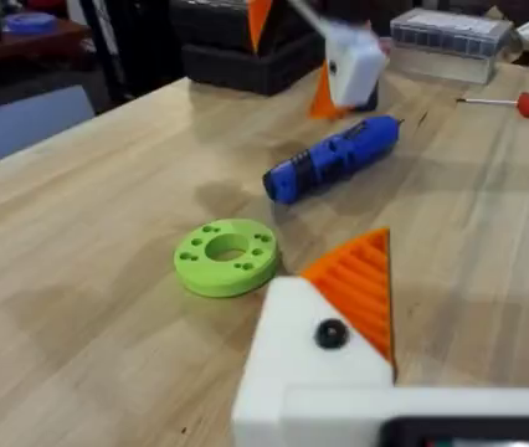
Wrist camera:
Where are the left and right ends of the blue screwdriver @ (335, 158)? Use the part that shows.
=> (267, 194) and (402, 122)
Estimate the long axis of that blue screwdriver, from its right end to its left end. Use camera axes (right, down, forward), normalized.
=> x=-0.78, y=0.47, z=-0.41
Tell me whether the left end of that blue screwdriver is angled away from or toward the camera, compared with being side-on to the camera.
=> toward
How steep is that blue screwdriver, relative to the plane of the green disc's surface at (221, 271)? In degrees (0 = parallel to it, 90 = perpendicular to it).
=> 1°
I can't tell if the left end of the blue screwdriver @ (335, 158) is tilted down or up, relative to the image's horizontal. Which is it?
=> down
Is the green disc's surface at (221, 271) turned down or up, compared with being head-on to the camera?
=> up
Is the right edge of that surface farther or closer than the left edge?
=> closer
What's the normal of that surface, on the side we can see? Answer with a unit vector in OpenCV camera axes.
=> x=-0.13, y=-0.79, z=-0.60
